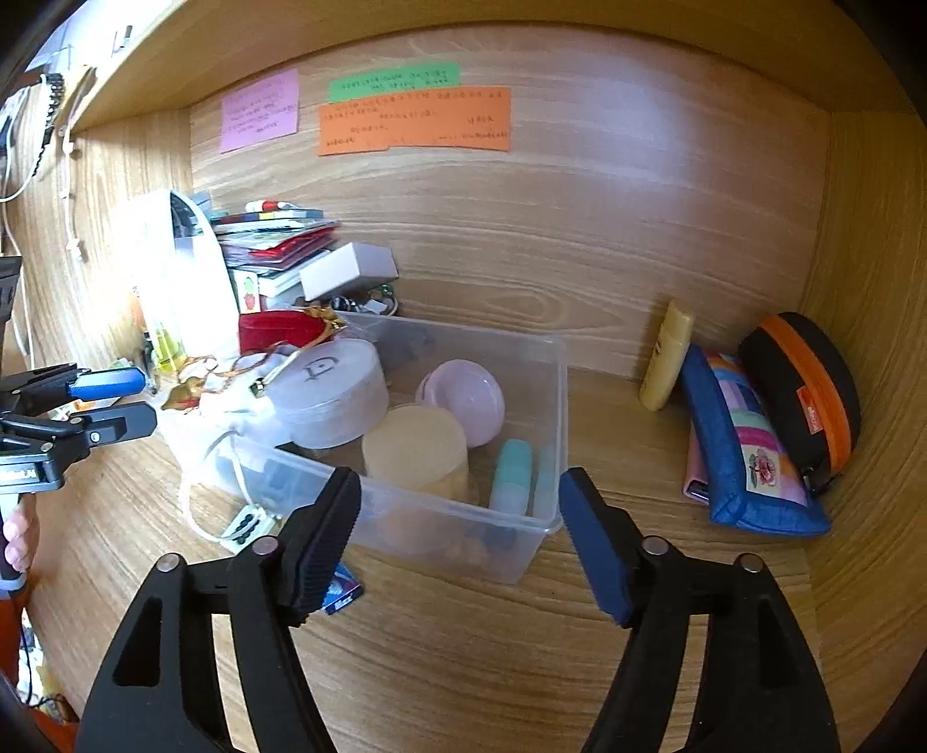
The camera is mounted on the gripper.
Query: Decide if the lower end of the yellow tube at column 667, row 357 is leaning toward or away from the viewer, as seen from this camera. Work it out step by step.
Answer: Ends: lower column 648, row 410; upper column 682, row 303
Axis, upper to lower (right, down, forward): x=-0.01, y=0.84, z=0.55
Result: away
